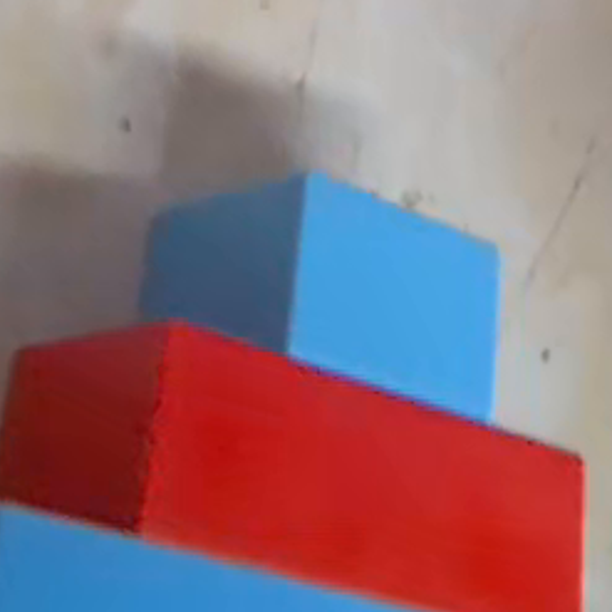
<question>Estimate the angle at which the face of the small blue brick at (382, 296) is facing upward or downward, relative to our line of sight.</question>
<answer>5 deg up</answer>
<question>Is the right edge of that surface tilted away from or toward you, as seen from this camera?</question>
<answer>away</answer>
